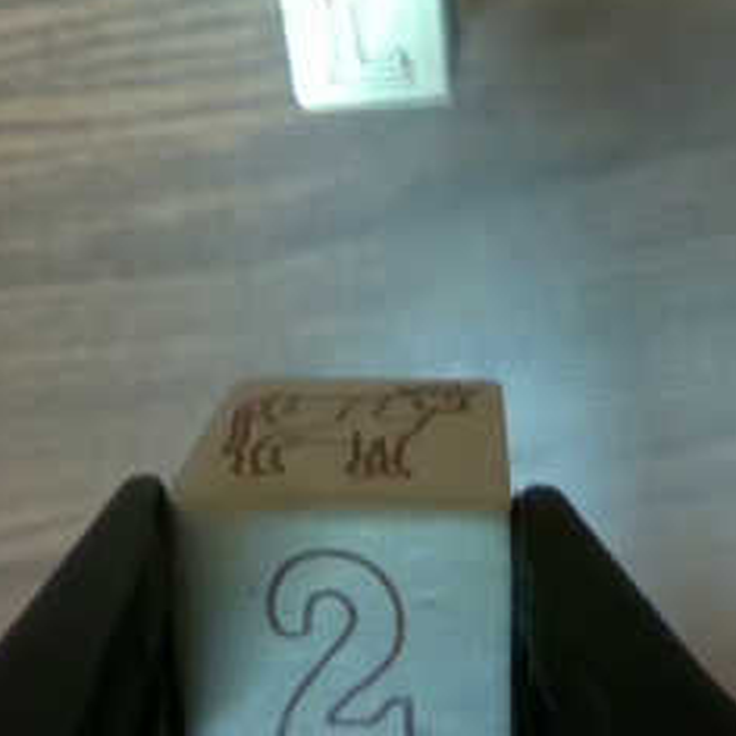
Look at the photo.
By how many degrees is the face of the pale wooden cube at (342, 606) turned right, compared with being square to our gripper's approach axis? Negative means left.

-1

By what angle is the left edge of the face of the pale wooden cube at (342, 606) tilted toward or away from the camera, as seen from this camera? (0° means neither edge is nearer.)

Away by 3°

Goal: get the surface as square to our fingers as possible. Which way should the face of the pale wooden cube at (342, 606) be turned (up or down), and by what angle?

Turn it down by 25°

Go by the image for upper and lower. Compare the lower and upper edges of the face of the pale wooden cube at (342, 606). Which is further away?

Lower

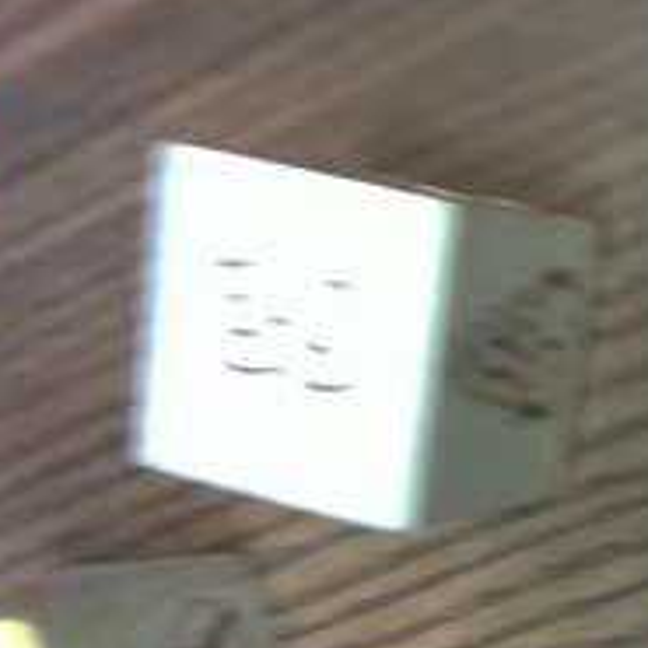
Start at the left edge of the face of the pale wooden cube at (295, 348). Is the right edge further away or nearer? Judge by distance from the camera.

Nearer

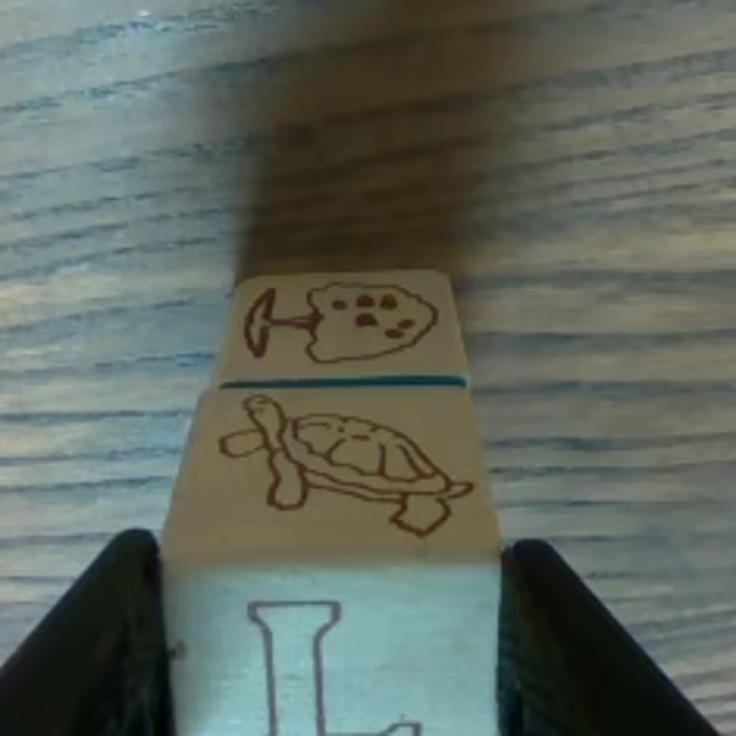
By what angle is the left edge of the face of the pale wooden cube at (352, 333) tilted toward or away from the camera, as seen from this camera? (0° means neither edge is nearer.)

Away by 4°

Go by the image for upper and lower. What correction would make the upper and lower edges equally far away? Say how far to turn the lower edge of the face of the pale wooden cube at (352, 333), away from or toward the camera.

Turn it away from the camera by 61°

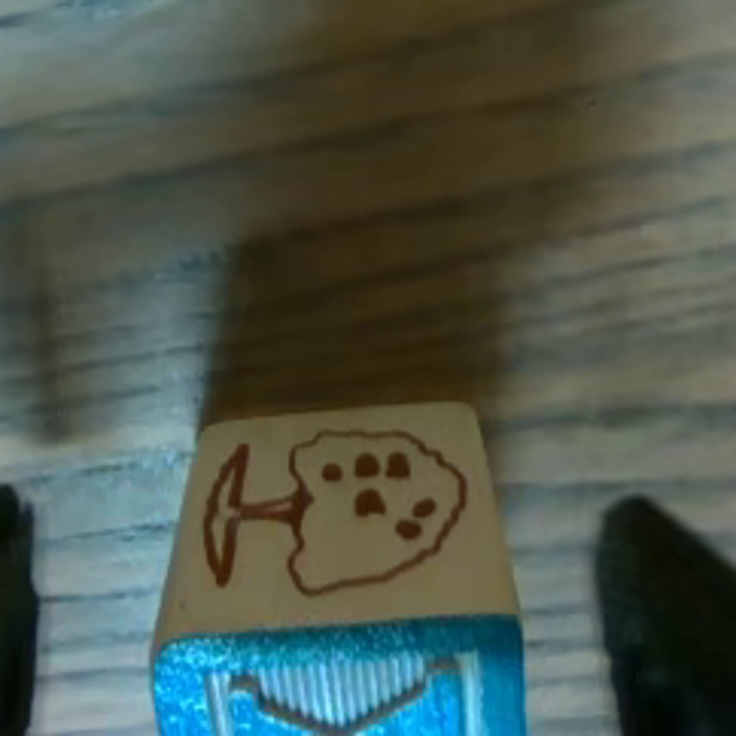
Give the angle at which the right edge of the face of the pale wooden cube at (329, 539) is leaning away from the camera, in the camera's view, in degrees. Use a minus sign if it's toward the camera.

-8

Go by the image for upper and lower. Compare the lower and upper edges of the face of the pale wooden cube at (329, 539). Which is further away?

Upper

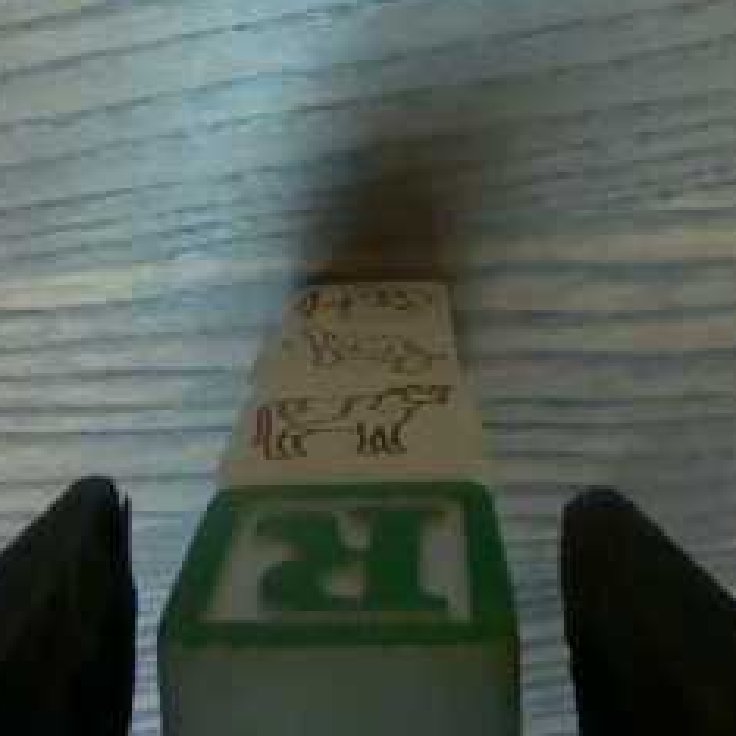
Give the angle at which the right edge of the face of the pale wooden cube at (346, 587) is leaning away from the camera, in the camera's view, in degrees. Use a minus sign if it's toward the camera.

-4

